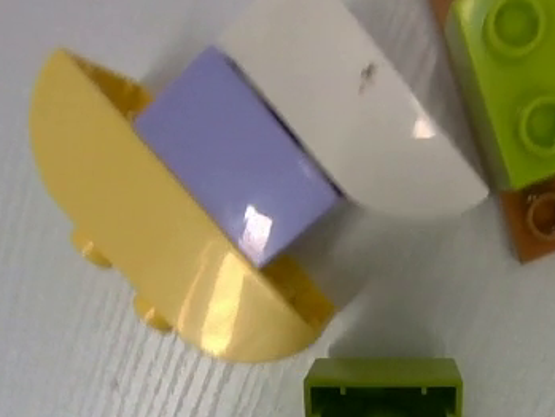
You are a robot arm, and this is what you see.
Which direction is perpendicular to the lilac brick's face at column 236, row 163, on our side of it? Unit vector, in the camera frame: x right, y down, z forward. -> x=-0.20, y=0.02, z=-0.98
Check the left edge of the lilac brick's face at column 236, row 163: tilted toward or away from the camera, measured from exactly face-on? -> away
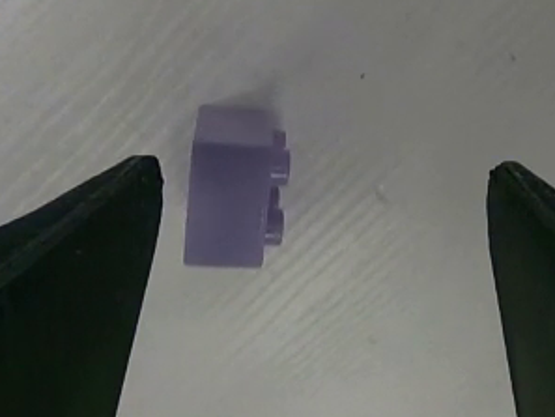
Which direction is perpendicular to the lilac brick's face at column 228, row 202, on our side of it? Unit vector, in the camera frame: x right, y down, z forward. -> x=-0.02, y=0.35, z=-0.94
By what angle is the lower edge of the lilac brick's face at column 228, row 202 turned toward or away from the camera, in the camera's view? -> away by 20°
